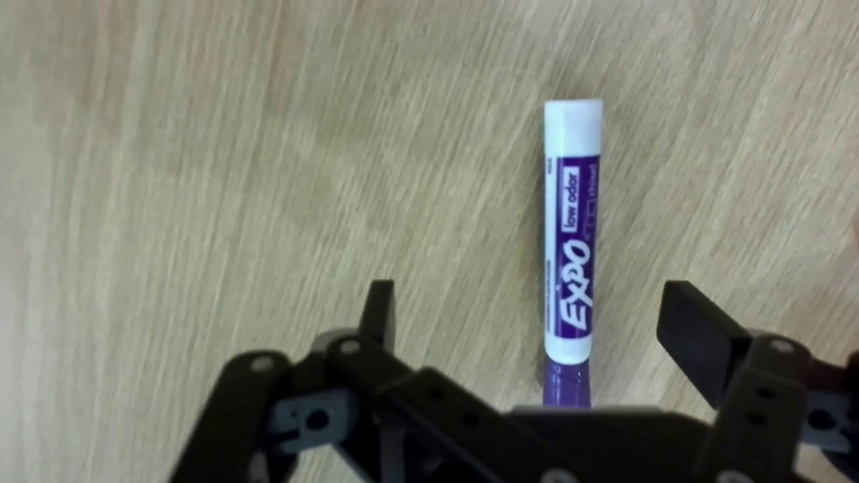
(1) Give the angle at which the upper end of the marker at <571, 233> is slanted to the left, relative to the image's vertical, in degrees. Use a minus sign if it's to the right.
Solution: -1
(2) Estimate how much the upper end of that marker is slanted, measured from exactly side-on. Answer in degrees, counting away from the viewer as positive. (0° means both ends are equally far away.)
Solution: -17
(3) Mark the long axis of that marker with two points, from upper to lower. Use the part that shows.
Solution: <574, 99> and <568, 365>
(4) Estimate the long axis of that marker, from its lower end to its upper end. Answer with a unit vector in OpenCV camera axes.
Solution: [-0.06, -0.96, -0.29]
